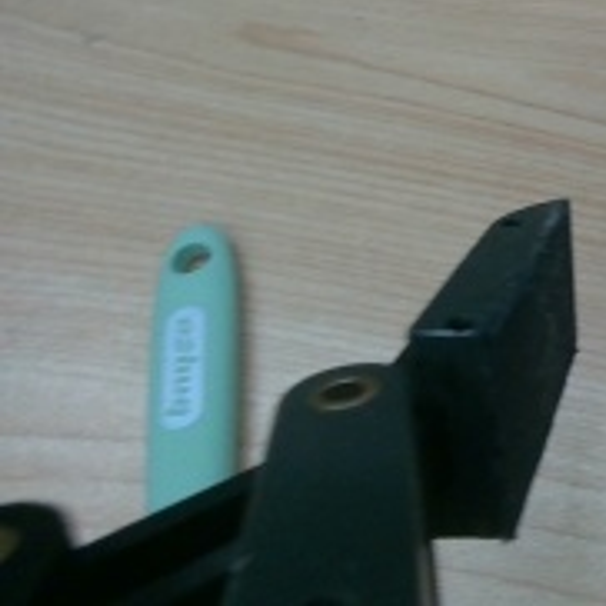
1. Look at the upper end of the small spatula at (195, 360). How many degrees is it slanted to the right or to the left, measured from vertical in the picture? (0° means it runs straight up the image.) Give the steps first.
Ends: upper (200, 224); lower (190, 505)
Result: 2° right
